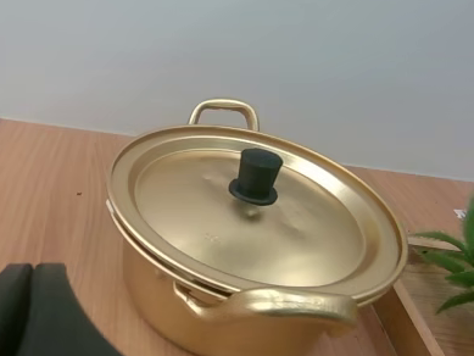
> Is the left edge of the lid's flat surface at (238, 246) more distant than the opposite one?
nope
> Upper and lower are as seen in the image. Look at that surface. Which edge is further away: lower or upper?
the upper edge
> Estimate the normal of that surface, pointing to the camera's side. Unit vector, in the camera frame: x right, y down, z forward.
[0.26, -0.83, -0.50]
